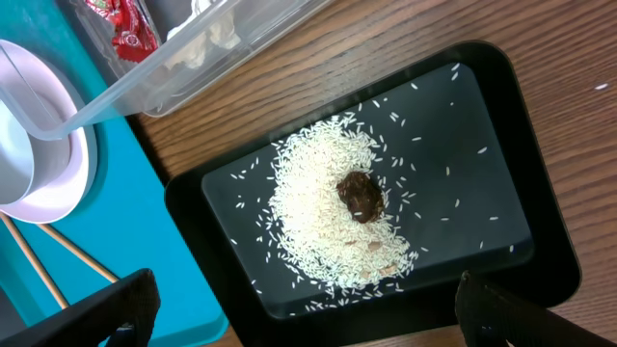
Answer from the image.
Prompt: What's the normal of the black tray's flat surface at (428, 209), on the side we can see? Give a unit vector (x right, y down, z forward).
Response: [-0.23, 0.27, -0.93]

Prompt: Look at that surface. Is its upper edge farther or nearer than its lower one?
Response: nearer

